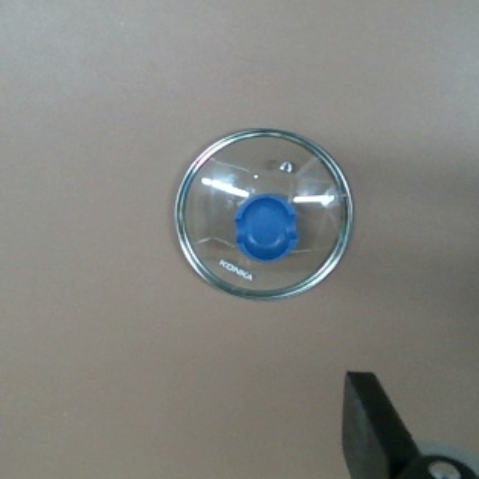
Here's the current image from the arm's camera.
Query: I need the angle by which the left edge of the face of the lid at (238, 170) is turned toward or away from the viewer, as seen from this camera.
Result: Toward by 2°
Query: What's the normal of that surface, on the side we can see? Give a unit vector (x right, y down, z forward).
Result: (0.03, 0.25, -0.97)
